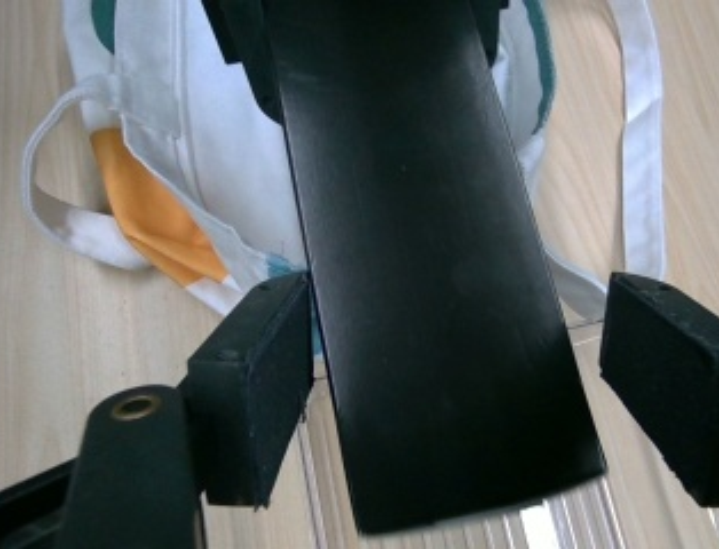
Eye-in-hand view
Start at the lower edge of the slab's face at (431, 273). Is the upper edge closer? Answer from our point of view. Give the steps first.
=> Normal (right, down, forward): (-0.06, -0.24, -0.97)
Result: No.
